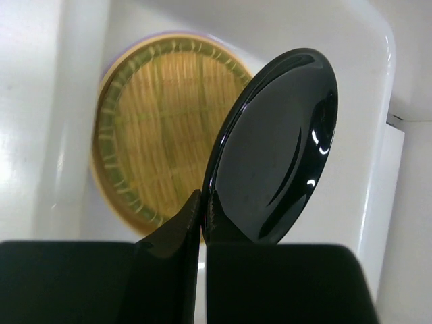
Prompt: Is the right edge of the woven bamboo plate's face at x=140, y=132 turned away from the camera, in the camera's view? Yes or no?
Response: Yes.

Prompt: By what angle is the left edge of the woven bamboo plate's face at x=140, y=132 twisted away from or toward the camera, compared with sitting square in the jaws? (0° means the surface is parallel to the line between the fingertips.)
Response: 47° toward the camera.

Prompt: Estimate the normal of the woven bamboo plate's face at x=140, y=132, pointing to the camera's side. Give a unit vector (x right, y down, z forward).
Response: [0.73, 0.08, -0.68]

